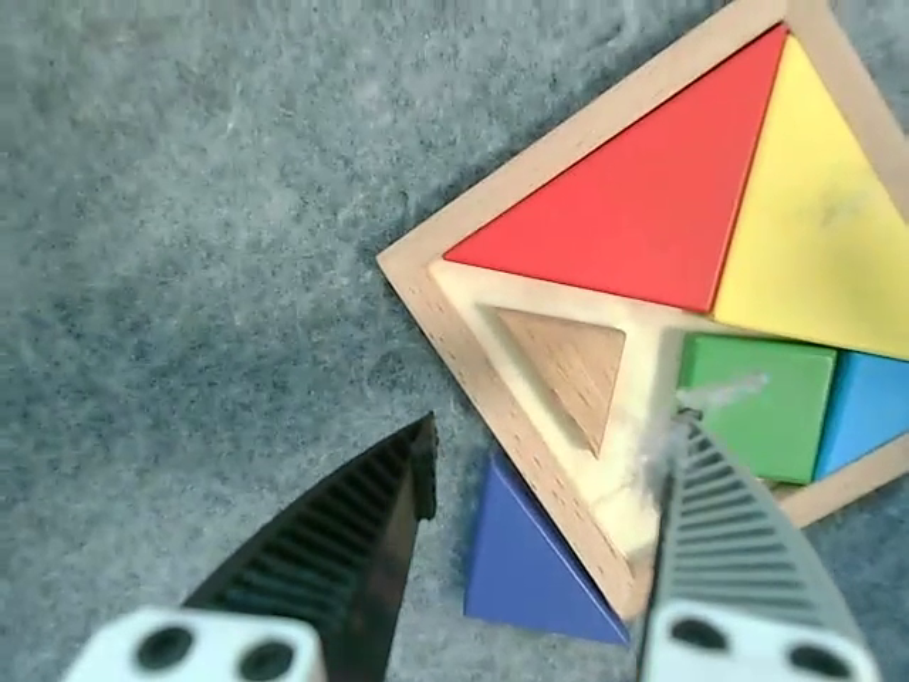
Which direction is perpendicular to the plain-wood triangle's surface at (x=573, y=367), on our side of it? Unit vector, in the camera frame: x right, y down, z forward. (-0.12, 0.14, -0.98)
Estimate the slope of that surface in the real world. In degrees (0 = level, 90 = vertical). 1°
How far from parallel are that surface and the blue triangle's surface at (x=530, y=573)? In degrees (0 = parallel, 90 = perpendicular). 3°
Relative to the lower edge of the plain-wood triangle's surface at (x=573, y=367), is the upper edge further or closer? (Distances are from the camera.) closer
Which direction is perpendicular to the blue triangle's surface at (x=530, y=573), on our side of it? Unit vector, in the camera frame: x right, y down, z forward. (-0.07, 0.13, -0.99)
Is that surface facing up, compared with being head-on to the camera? no
